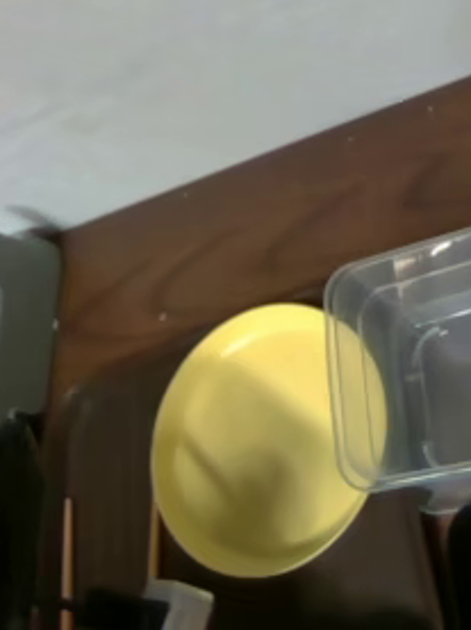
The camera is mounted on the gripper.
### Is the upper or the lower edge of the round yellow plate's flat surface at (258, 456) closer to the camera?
lower

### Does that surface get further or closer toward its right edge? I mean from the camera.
closer

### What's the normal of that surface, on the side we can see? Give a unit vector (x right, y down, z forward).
(-0.54, -0.31, -0.78)

